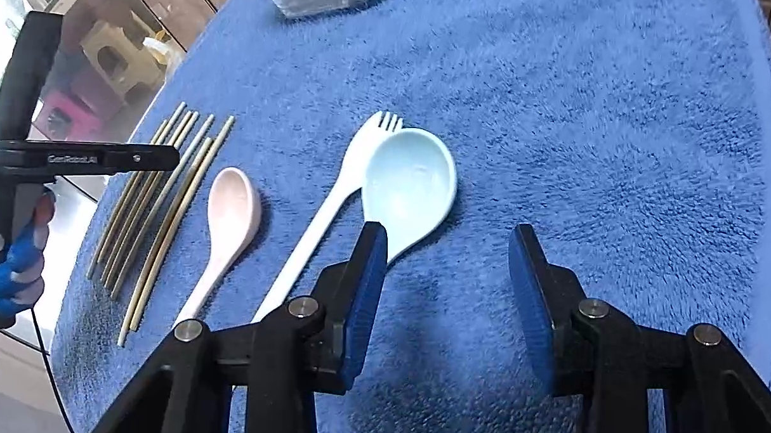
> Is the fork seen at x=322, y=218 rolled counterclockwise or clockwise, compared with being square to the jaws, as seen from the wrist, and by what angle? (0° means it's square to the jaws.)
clockwise by 33 deg
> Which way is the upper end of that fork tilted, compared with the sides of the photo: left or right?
right
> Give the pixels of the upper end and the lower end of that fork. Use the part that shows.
x=389, y=110 and x=260, y=327
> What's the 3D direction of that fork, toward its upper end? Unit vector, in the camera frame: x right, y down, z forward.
x=0.49, y=-0.86, z=0.12
